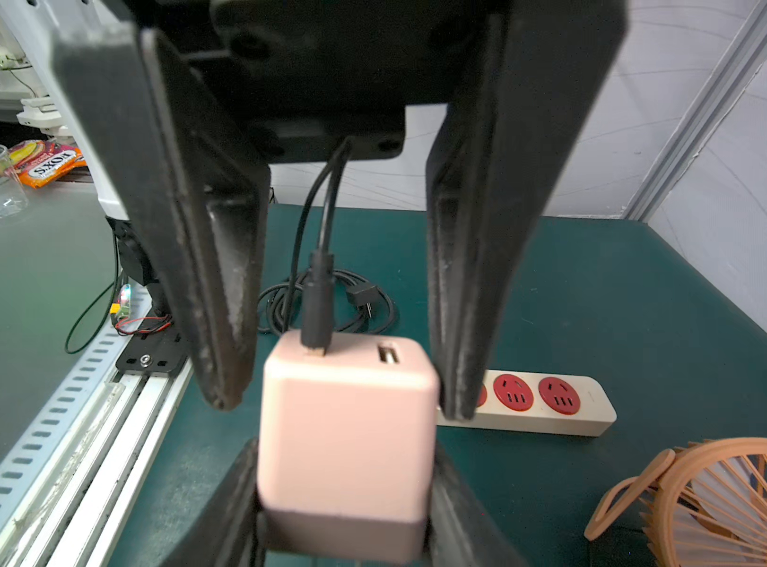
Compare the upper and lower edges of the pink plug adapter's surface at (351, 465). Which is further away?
The lower edge

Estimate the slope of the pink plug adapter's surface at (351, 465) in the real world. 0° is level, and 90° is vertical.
55 deg

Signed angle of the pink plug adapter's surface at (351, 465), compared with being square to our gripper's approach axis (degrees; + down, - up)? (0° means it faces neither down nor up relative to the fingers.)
-21

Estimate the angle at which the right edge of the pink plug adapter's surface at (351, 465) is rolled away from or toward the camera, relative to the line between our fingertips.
1 deg away from the camera

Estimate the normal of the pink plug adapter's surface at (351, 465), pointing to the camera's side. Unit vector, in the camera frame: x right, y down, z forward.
(0.16, 0.11, -0.98)

